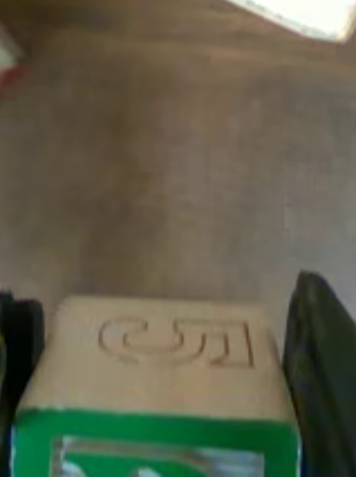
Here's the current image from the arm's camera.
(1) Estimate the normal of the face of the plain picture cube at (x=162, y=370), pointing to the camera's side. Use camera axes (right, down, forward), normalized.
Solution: (0.00, -0.93, -0.37)
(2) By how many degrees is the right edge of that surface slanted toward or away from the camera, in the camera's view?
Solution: 0°
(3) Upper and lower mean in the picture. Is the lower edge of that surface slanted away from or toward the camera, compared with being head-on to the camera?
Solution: Toward
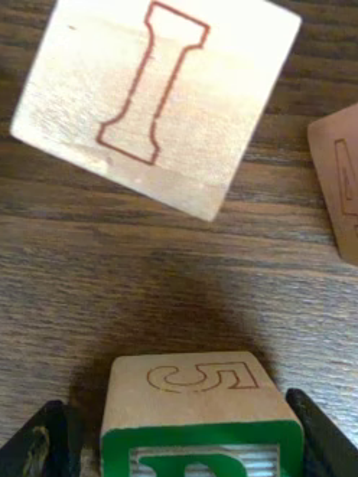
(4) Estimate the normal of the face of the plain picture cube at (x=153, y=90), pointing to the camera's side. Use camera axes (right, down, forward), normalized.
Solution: (0.05, 0.11, -0.99)
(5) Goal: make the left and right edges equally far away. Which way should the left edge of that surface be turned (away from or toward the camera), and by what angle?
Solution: 0°
